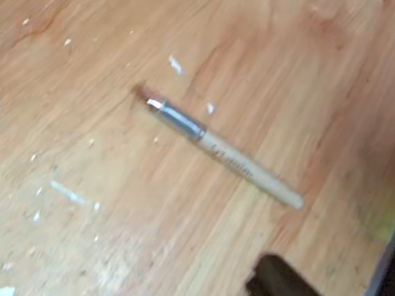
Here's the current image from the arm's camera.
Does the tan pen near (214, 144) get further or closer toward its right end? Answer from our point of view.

Further

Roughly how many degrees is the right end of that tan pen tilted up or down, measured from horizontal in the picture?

Down by 35 deg

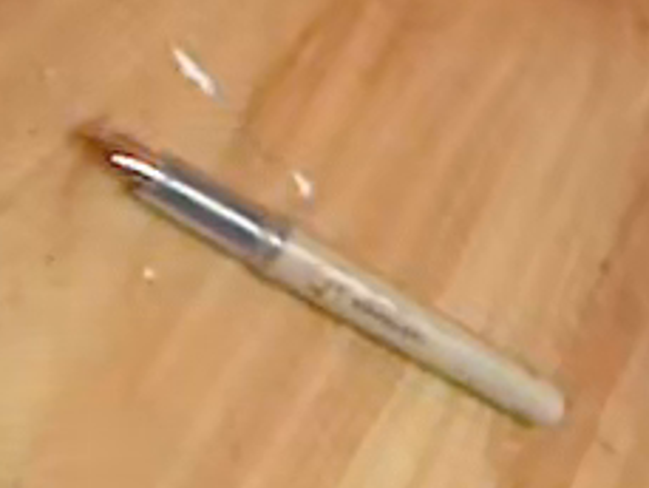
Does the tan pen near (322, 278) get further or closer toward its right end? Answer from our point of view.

Further

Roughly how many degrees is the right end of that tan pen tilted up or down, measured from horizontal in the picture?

Down by 30 deg

